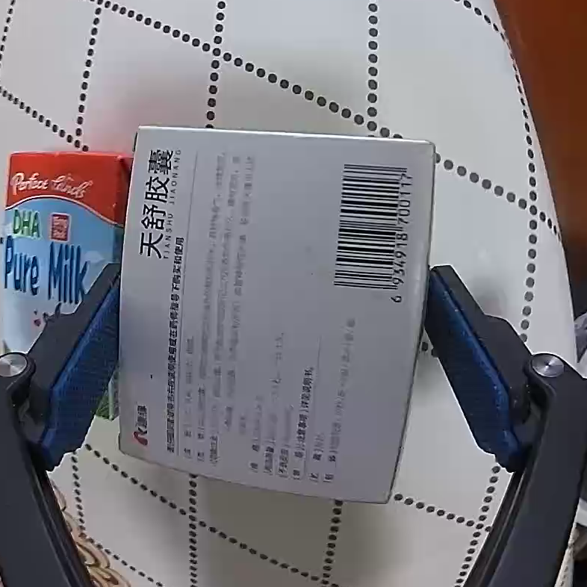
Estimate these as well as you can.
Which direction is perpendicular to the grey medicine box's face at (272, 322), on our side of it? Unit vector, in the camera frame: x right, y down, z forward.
[-0.18, 0.16, -0.97]

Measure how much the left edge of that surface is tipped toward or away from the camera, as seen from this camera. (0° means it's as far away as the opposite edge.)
away from the camera by 13°

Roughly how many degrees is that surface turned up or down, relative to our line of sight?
down by 13°

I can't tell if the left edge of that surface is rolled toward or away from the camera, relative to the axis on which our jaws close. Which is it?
away from the camera

